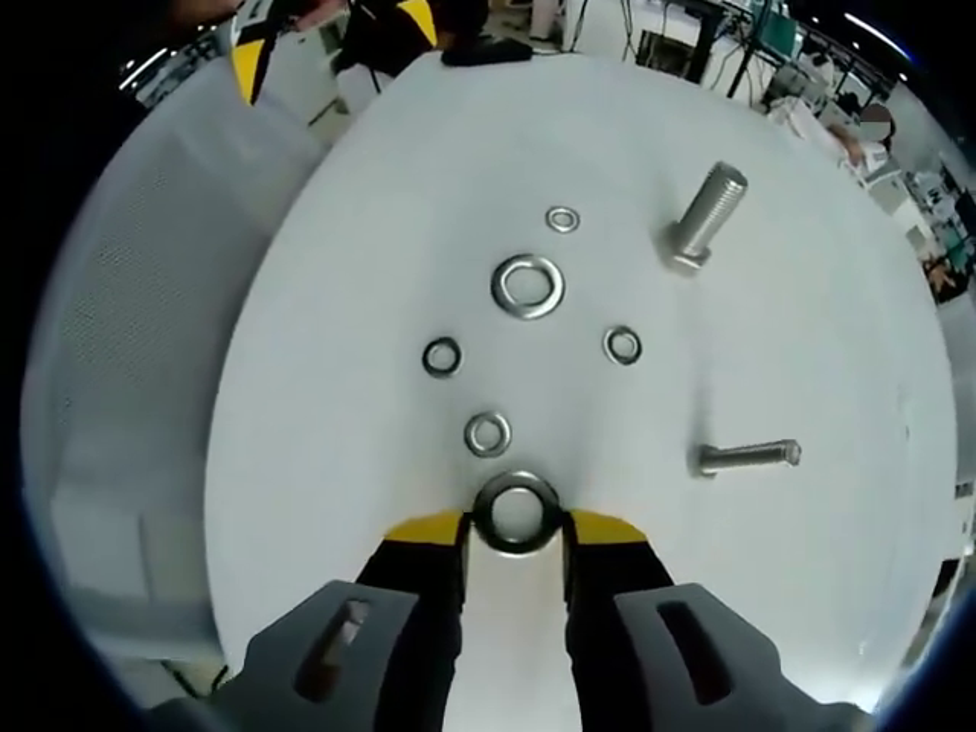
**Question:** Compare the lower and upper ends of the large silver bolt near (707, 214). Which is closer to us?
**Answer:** Upper.

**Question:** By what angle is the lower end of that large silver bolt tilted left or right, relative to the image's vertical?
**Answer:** 31° left.

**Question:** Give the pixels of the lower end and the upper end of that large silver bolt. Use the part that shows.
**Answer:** (677, 262) and (734, 167)

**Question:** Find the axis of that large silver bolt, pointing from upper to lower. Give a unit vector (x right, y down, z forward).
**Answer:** (0.06, 0.35, 0.94)

